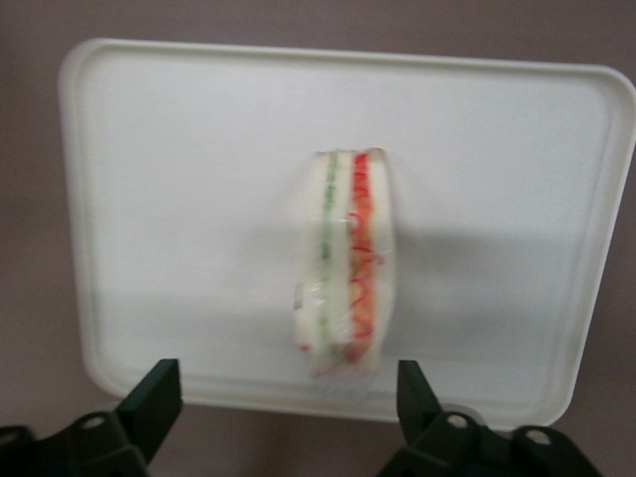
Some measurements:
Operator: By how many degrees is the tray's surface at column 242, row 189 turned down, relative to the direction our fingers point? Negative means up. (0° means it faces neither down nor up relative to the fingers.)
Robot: 4
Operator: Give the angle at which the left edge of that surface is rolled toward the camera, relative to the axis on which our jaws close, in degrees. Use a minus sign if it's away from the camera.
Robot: -4
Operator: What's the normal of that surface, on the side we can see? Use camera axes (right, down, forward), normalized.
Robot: [-0.07, 0.22, -0.97]
